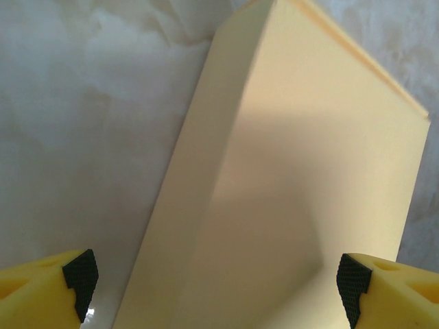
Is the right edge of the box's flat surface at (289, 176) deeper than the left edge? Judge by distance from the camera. yep
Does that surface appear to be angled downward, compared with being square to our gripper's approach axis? nope
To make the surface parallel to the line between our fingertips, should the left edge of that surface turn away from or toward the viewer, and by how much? turn it 27° away from the viewer
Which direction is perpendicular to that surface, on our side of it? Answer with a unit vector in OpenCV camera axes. x=0.46, y=0.05, z=-0.89
